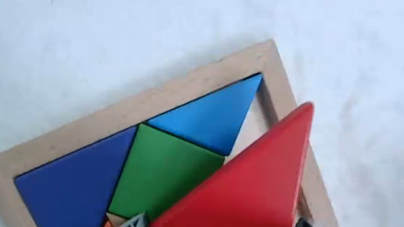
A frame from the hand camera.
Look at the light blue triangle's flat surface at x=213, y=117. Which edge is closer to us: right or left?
the left edge
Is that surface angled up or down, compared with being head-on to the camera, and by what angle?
up by 5°
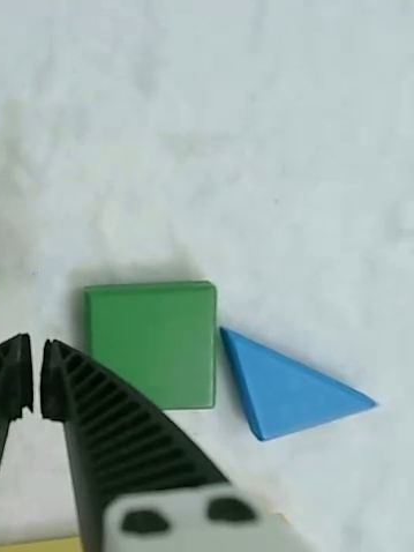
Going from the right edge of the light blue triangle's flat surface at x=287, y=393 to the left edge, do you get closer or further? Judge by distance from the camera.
closer
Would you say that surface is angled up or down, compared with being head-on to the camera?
down
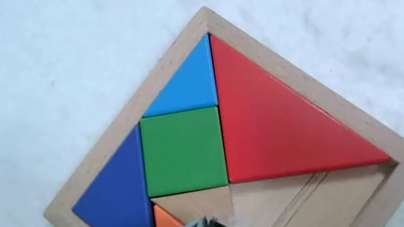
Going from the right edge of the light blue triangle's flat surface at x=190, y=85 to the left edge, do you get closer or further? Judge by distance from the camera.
further
